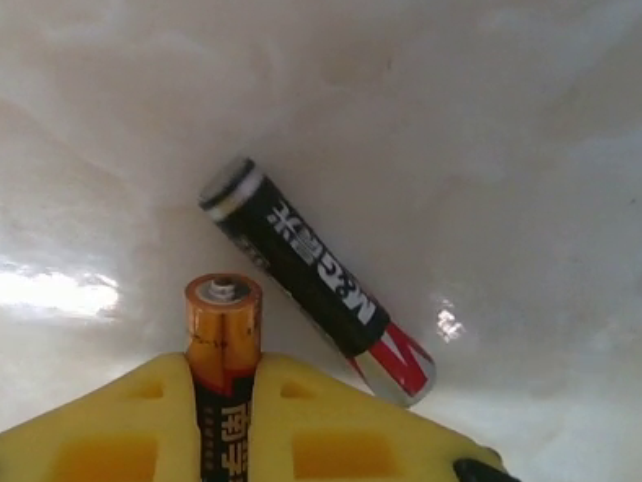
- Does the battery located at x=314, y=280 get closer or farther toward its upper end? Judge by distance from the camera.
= closer
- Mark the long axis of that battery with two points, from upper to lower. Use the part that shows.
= x=215, y=176 and x=422, y=396
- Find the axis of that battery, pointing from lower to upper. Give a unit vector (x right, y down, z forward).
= (-0.63, -0.68, -0.37)
